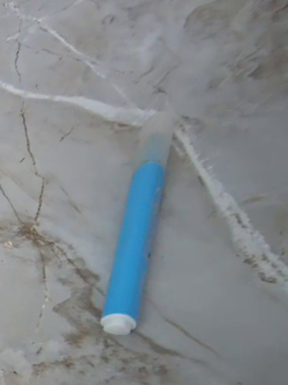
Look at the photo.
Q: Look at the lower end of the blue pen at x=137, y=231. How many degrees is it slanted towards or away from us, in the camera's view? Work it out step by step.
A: Ends: lower x=116, y=334; upper x=161, y=112
Axis, upper to lower (right, down, forward): [-0.06, 0.75, -0.66]
Result: 39° towards us
